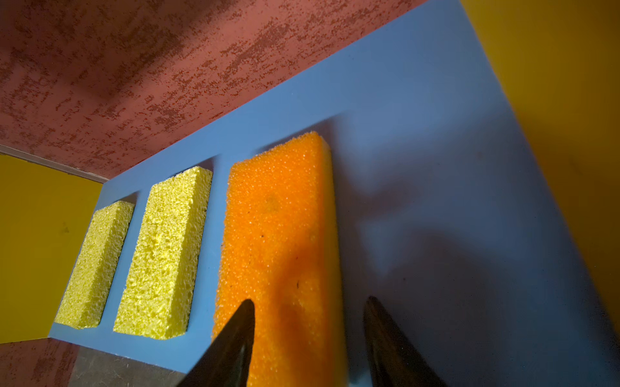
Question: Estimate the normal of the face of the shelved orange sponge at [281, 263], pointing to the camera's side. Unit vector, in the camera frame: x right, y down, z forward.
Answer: [-0.50, -0.31, -0.81]

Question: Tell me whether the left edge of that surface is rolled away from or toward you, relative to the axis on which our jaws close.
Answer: away

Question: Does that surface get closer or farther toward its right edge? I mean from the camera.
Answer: closer

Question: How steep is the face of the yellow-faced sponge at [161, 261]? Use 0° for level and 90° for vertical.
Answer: 0 deg

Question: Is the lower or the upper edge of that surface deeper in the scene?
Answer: upper

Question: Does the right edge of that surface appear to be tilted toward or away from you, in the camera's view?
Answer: toward

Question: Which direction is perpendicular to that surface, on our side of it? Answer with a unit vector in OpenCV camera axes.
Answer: [-0.49, -0.31, -0.81]

